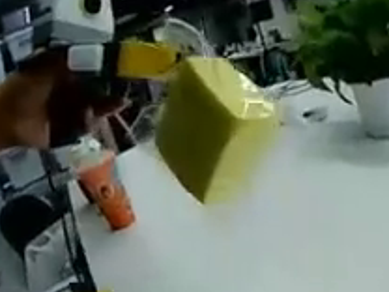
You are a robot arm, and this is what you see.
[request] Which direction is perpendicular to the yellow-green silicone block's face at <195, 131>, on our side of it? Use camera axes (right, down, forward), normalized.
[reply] [-0.73, 0.21, -0.65]
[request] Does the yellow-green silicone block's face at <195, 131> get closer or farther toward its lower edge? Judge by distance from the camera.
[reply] farther
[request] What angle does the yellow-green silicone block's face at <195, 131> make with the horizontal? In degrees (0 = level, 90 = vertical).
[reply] 78°
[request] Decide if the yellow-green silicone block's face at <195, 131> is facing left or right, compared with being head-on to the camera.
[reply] left
